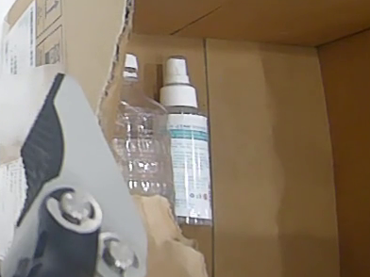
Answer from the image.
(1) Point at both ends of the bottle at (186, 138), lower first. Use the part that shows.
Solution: (198, 224) and (173, 56)
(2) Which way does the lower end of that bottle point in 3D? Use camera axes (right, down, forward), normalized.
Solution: x=0.09, y=0.96, z=-0.27
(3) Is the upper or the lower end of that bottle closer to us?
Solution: lower
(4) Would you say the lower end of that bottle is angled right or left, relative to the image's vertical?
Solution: right
